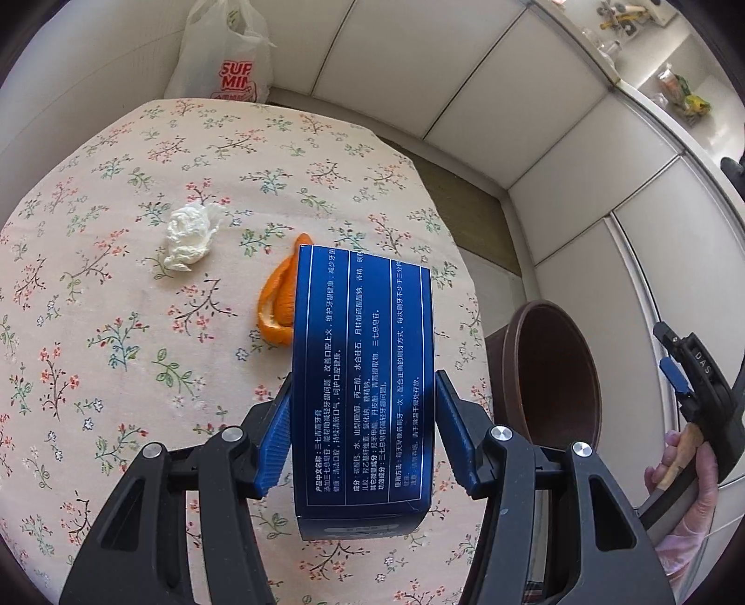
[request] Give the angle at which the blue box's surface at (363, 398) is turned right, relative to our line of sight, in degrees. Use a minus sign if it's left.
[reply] 13
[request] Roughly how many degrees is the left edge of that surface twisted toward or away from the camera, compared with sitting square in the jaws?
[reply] Toward the camera by 13°.
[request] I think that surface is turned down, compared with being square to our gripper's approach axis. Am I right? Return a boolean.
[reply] False
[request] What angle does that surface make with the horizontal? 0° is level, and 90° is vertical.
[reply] 14°.
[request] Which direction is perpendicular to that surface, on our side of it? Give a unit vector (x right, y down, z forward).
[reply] (0.25, -0.29, -0.92)
